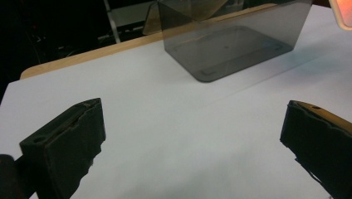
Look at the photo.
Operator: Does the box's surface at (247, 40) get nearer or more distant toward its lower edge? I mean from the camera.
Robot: more distant
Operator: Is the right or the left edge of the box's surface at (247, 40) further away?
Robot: the right edge
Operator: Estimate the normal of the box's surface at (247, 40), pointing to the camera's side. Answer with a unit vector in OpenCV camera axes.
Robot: x=0.44, y=0.59, z=-0.67
